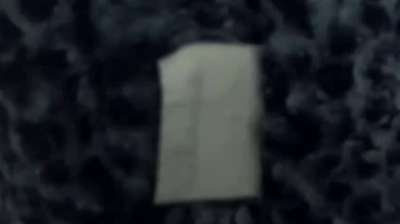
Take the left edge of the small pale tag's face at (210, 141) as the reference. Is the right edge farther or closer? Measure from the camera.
farther

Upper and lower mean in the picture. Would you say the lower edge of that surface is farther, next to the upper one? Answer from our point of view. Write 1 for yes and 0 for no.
1

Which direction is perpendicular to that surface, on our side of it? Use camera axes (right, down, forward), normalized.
(0.27, 0.25, -0.93)

